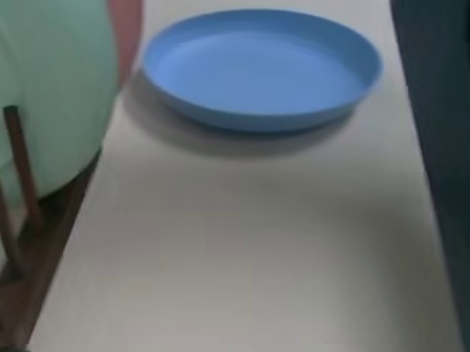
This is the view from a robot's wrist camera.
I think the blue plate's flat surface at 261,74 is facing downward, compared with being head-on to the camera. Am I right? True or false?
False.

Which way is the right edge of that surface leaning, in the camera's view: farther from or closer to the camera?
Farther.

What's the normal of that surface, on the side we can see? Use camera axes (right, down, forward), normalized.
(0.08, -0.79, -0.61)

